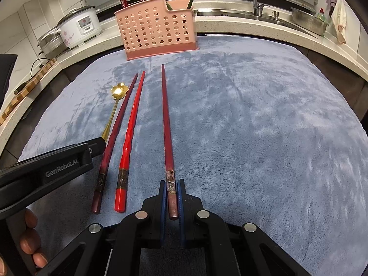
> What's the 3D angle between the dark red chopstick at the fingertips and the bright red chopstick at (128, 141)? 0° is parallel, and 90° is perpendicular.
2°
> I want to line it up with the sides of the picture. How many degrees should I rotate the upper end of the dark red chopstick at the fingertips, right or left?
turn it right by 4°
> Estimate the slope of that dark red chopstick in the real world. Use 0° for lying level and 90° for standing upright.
1°
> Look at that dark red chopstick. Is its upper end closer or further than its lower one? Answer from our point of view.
further
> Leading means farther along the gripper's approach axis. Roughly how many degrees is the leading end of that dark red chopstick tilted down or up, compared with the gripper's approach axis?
up by 38°
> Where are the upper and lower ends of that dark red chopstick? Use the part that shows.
(162, 64) and (174, 219)
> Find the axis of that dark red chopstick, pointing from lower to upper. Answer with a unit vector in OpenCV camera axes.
x=-0.12, y=-0.76, z=0.64
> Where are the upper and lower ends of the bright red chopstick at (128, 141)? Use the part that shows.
(144, 71) and (119, 212)
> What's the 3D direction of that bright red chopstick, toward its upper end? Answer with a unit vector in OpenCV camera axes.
x=-0.08, y=-0.77, z=0.64
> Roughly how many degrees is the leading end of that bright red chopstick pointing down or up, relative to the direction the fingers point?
up by 39°
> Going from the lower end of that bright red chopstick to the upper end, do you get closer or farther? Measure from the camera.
farther
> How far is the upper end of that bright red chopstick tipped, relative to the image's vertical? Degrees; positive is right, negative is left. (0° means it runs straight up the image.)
10
